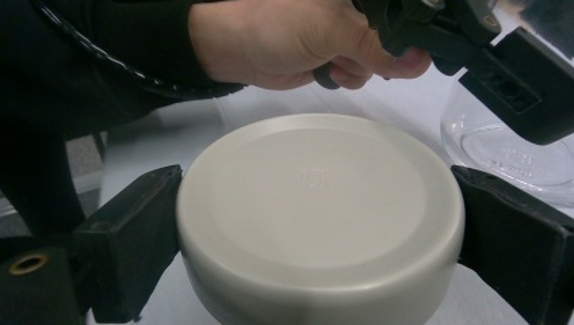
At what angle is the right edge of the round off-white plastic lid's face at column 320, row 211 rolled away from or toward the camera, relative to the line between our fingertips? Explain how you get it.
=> Normal (right, down, forward): (-0.04, -0.74, -0.68)
Line between the fingertips: (1.00, 0.01, 0.01)
Result: Toward by 3°.
